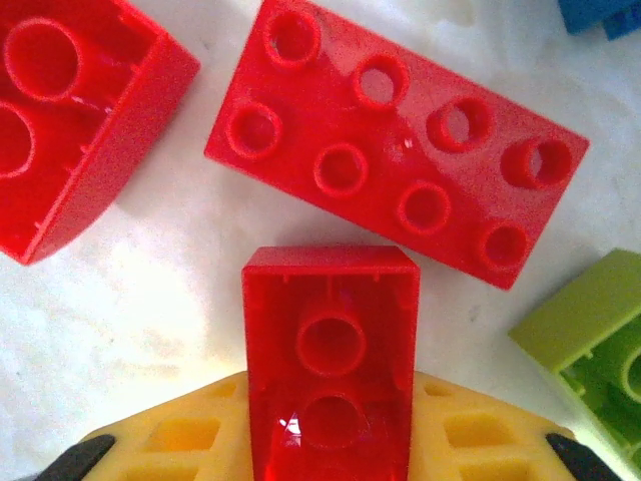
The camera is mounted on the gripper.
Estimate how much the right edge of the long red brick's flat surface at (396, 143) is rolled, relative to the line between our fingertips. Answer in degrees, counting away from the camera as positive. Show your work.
Normal (right, down, forward): x=0.03, y=0.16, z=-0.99
Line between the fingertips: x=1.00, y=0.00, z=0.00
Result: 1

